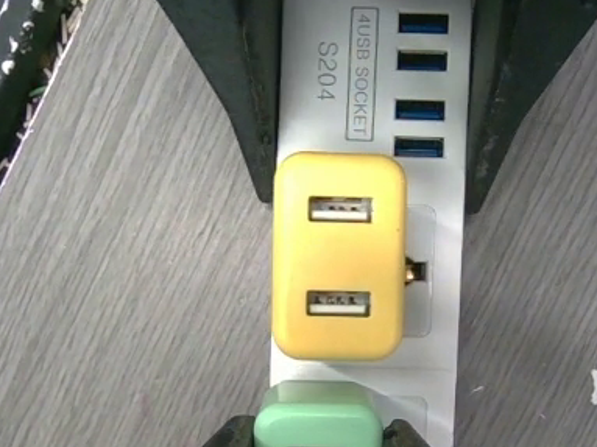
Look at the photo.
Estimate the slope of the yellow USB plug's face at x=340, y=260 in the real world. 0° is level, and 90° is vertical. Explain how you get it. Normal (right, down, forward): x=-0.02, y=-0.12, z=-0.99
Up: x=-0.05, y=-0.12, z=-0.99
Result: 2 degrees
